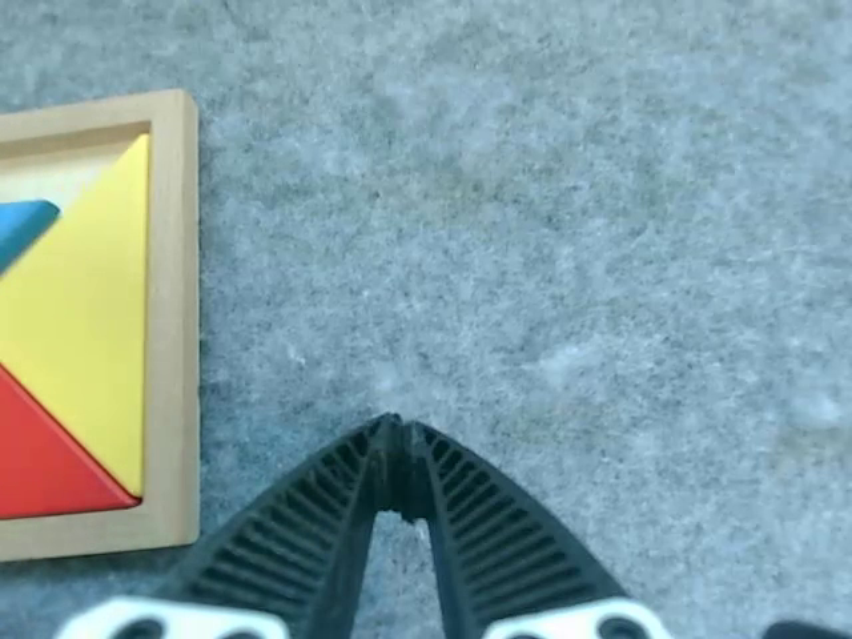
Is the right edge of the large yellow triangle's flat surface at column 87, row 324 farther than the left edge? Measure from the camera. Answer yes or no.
No
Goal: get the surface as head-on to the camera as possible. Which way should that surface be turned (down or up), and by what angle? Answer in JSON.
{"turn": "down", "degrees": 16}
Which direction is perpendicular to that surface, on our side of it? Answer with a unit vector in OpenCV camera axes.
[-0.09, -0.24, -0.97]
